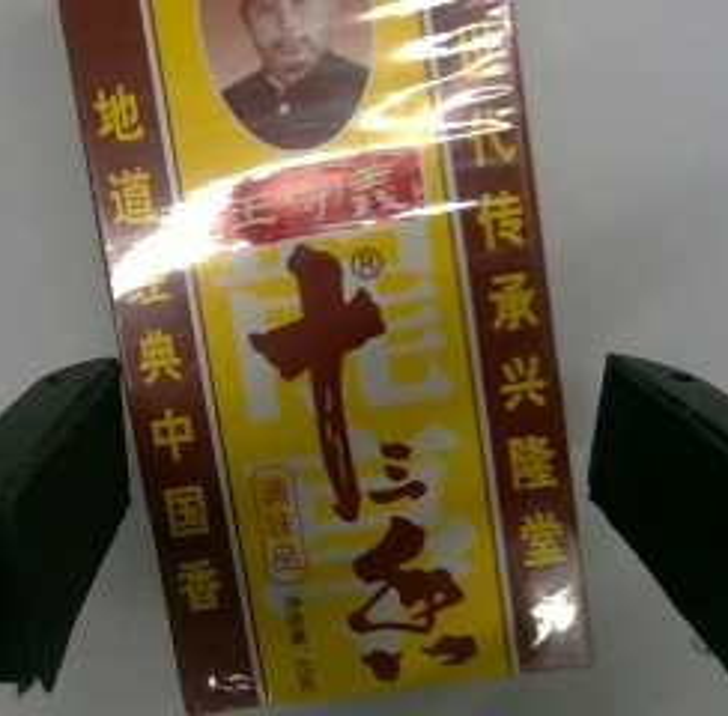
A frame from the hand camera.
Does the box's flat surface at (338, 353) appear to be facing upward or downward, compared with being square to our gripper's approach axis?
Upward.
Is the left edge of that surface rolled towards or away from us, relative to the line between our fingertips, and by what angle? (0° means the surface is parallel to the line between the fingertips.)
Away from us by 3 degrees.
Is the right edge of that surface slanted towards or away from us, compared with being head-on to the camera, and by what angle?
Away from us by 1 degree.
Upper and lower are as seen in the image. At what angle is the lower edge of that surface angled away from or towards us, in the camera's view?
Away from us by 3 degrees.
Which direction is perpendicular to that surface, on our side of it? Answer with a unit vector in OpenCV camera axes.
(0.05, 0.07, -1.00)
